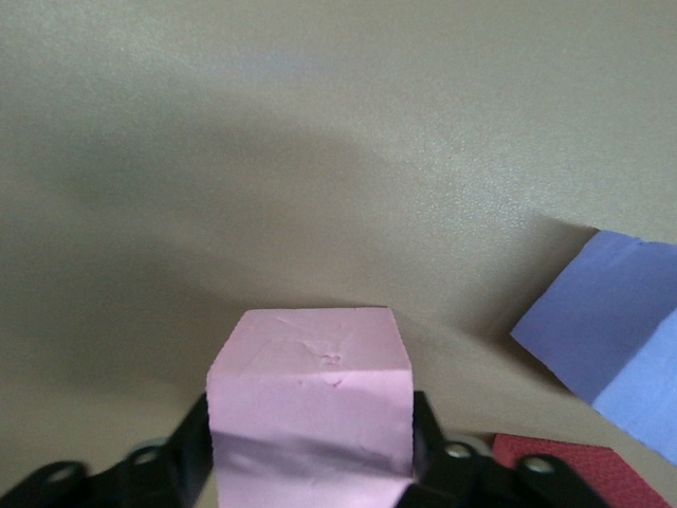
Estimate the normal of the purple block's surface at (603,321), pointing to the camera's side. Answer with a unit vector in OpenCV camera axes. x=-0.80, y=-0.58, z=-0.14
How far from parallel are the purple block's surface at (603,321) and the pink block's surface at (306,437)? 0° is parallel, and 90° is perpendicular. 89 degrees.
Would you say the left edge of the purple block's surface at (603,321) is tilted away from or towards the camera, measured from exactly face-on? Away.
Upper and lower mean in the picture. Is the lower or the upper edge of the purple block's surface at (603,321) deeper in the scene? Upper.
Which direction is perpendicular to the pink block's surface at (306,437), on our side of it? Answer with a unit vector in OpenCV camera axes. x=0.01, y=0.20, z=-0.98
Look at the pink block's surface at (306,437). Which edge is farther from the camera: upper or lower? Lower.
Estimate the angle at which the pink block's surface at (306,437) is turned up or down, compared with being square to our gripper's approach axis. Down by 5 degrees.
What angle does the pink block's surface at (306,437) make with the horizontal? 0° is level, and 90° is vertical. 0 degrees.
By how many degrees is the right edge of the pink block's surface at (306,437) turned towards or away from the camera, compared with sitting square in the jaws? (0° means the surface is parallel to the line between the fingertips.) 0 degrees.
